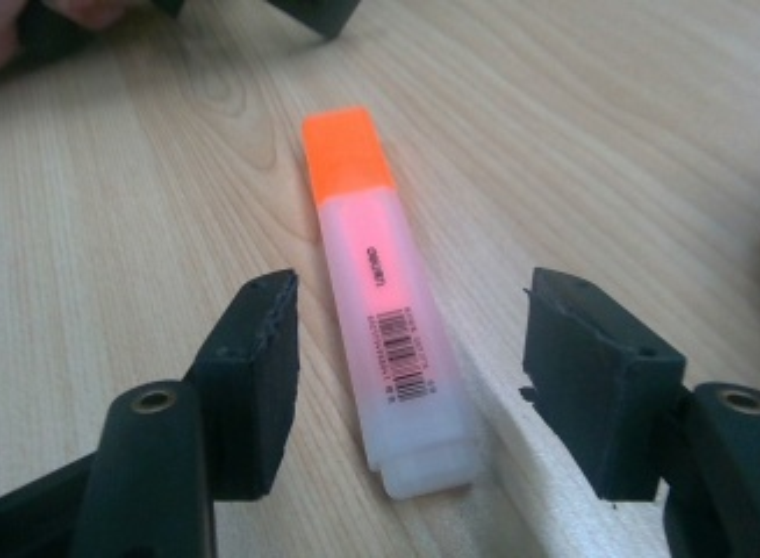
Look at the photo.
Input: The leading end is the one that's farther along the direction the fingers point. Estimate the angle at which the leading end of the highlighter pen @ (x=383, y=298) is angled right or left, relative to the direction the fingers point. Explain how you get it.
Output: Ends: upper (x=330, y=111); lower (x=438, y=490)
Axis, lower to upper (right, down, forward): (-0.23, -0.80, 0.56)
Fingers: (-0.02, -0.31, 0.95)
Result: left by 16 degrees
